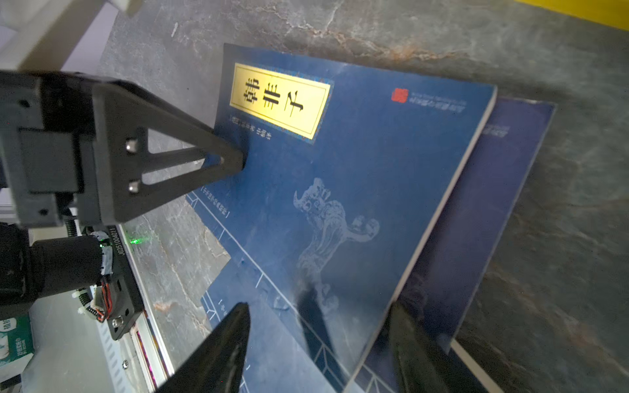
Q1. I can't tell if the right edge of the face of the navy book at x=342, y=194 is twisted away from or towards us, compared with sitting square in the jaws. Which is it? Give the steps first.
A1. Normal (right, down, forward): x=-0.57, y=-0.08, z=-0.82
Line between the fingertips: x=1.00, y=0.00, z=0.00
Result: Towards.

